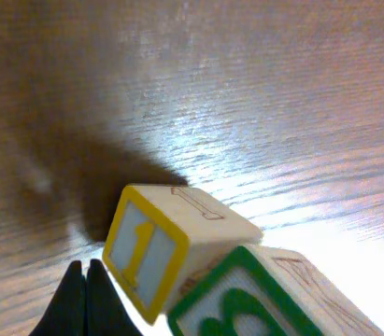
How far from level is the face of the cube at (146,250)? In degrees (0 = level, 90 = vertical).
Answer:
80°.
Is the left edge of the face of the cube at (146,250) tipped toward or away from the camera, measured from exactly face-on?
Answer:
Away from the camera.
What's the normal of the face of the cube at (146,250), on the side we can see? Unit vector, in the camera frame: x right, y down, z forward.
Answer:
[-0.60, -0.08, -0.79]
